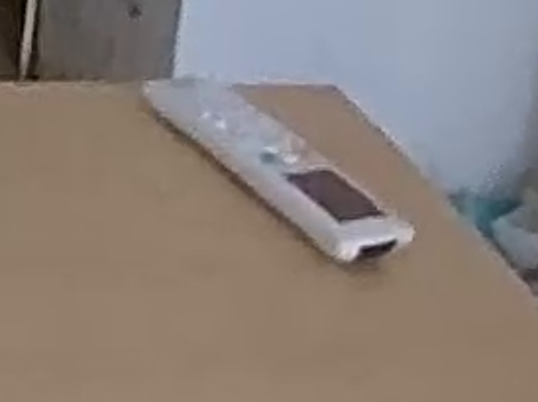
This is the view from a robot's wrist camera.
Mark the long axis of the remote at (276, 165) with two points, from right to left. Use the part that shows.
(394, 263) and (153, 71)
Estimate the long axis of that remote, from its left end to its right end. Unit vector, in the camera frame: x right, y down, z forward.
x=0.57, y=0.44, z=-0.69
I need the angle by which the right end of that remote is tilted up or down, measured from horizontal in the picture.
38° down
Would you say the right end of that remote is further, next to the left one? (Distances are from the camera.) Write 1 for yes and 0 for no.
0
